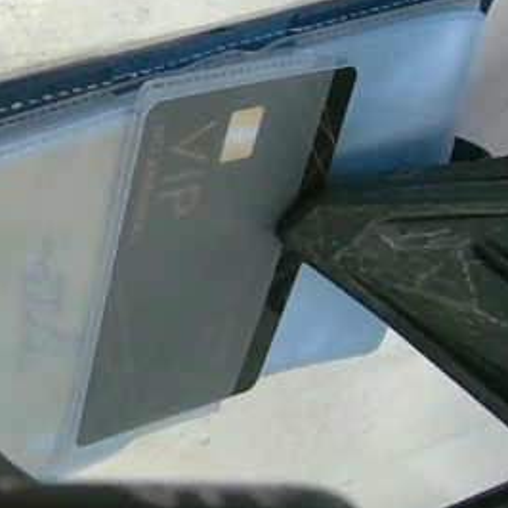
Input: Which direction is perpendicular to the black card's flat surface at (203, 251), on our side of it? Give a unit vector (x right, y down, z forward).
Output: [0.66, 0.49, -0.56]
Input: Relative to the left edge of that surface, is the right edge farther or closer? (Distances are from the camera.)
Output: farther
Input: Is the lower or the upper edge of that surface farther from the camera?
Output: lower
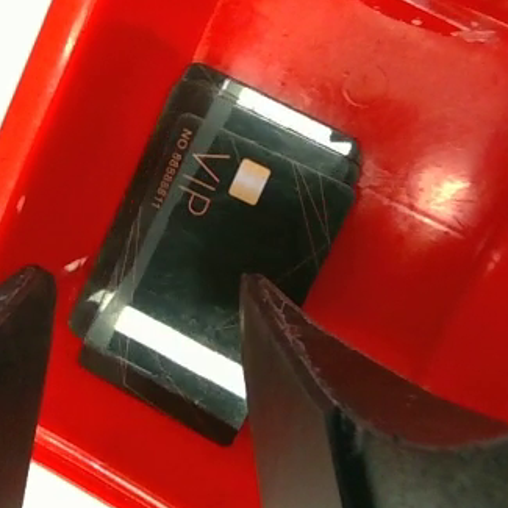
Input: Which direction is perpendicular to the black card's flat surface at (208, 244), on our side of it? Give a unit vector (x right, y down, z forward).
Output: [-0.13, 0.14, -0.98]
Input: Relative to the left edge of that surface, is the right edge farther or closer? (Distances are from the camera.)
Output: closer
